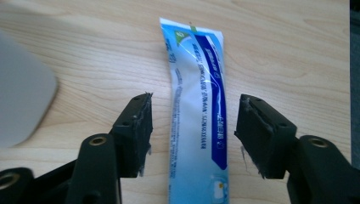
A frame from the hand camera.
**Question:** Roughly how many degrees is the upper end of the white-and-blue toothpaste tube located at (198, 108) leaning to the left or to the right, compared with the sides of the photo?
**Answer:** 0 deg

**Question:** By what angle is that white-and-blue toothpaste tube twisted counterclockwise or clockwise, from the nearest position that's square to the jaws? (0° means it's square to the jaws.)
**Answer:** 2 deg CW

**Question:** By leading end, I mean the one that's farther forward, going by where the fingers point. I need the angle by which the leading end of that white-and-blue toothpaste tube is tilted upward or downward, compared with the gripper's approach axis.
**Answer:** 53 deg up

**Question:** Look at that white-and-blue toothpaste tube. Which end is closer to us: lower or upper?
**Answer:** lower

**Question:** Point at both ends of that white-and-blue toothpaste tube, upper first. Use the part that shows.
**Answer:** (198, 16) and (199, 203)

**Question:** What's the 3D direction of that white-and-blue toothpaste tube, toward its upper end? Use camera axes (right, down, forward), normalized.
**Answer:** [0.03, -0.95, 0.32]

